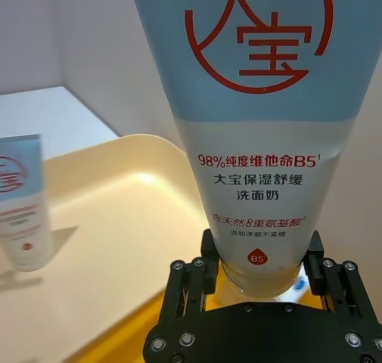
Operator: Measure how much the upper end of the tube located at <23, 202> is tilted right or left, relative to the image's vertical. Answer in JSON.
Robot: {"direction": "left", "degrees": 5}
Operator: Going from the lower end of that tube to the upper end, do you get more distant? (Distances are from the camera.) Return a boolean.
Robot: false
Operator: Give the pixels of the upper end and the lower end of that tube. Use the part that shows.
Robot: <17, 134> and <29, 270>
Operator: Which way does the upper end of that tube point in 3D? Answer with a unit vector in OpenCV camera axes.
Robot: (0.19, -0.85, -0.49)
